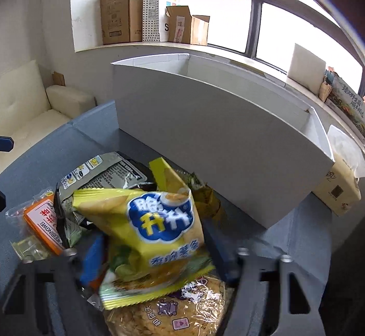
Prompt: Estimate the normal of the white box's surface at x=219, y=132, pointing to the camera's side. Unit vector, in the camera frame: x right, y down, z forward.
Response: [-0.60, 0.53, -0.60]

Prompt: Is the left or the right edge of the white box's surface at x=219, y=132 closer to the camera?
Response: The right edge.

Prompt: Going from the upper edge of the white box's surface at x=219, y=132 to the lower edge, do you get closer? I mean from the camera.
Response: No.

